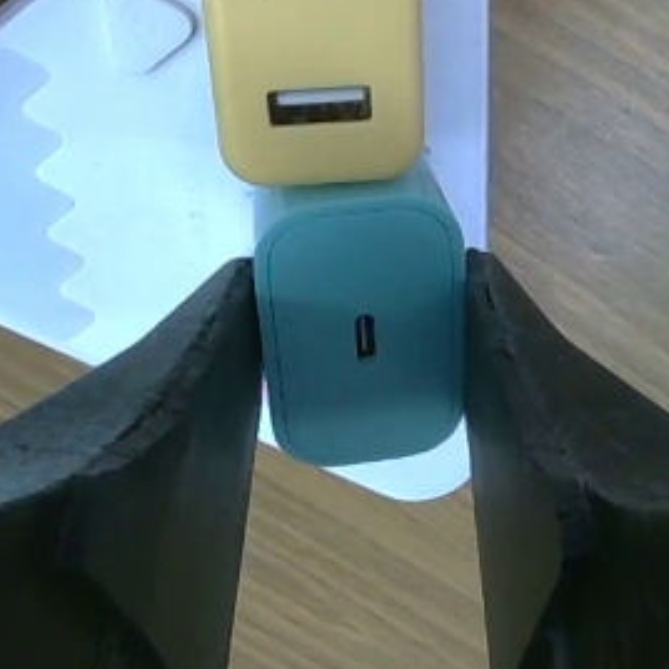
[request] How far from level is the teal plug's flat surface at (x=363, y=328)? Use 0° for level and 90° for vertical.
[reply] 13 deg
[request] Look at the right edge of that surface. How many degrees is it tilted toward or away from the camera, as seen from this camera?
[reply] 6 deg away from the camera
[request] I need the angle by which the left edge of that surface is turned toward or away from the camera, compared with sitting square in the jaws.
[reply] 7 deg toward the camera
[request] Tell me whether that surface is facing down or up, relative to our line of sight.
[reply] down
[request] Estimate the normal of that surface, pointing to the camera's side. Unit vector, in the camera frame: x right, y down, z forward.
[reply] [0.06, 0.56, -0.82]
